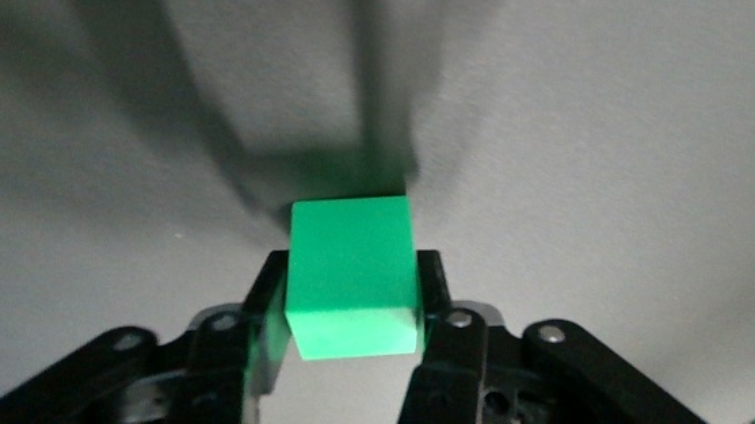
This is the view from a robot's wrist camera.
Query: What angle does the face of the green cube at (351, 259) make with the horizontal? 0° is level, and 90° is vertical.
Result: 90 degrees.
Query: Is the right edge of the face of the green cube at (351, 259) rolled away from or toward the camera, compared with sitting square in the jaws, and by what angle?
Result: Away by 1 degree.
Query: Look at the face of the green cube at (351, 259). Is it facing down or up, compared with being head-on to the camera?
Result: Up.
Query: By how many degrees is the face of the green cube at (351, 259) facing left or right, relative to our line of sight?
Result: Left by 4 degrees.
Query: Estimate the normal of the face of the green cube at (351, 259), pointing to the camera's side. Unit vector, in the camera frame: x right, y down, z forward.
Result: x=-0.02, y=-0.54, z=-0.84
